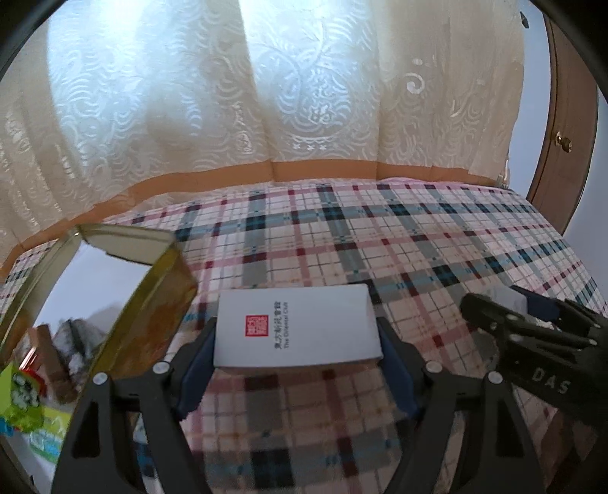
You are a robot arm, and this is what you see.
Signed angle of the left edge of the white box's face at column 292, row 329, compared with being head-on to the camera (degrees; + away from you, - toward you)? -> 4
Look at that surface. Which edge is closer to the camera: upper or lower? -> lower
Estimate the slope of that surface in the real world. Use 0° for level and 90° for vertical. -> 8°
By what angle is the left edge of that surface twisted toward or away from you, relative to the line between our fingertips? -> 3° away
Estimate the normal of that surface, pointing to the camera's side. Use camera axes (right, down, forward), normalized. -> [-0.02, -0.65, -0.76]
